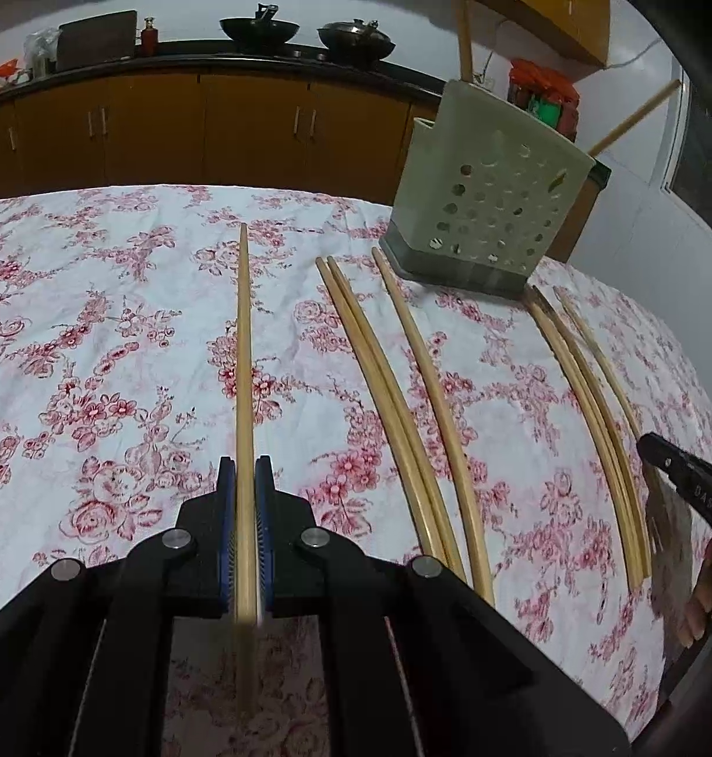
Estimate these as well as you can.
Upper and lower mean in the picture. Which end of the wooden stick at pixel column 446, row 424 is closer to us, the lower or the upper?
lower

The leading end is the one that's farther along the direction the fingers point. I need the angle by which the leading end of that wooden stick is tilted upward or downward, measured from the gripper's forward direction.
up by 36°

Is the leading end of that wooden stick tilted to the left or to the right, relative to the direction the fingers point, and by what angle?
0°

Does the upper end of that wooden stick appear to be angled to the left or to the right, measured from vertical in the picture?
left

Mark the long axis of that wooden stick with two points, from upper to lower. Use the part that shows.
column 372, row 248 and column 486, row 608

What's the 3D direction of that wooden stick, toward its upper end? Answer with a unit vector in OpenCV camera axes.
x=-0.19, y=-0.78, z=0.59

